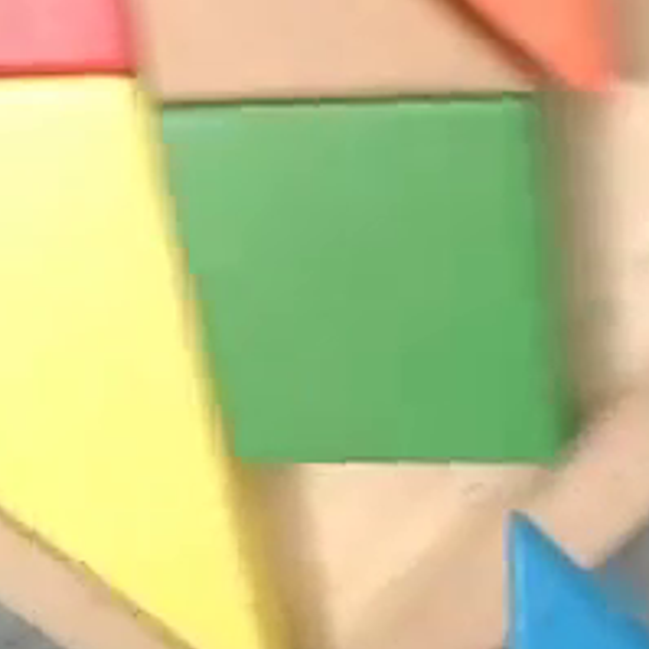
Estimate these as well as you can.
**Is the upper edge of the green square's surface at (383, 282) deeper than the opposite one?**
nope

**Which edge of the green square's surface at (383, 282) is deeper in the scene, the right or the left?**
left

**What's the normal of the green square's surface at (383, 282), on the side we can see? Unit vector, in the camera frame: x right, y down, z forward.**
x=-0.29, y=0.35, z=-0.89

